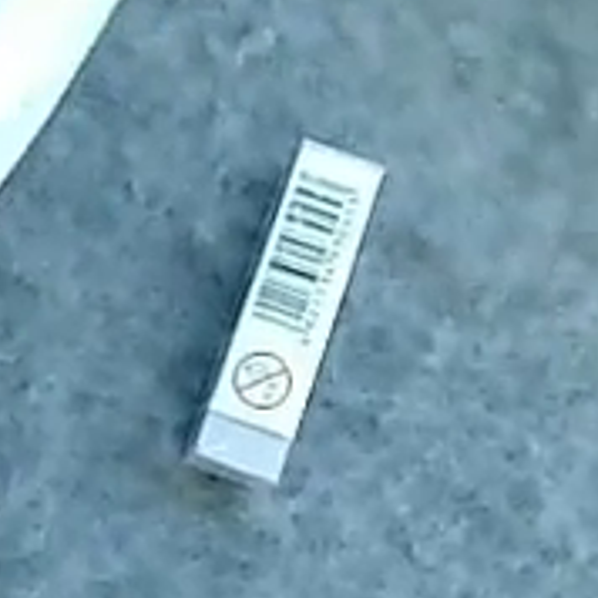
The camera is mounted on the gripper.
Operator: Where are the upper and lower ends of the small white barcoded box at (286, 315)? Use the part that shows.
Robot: (344, 150) and (230, 476)
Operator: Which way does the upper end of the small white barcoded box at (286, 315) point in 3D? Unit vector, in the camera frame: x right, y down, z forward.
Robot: [0.30, -0.91, 0.27]
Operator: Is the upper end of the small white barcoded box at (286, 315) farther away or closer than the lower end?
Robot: Farther away.
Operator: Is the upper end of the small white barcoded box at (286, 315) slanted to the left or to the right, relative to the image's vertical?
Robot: To the right.
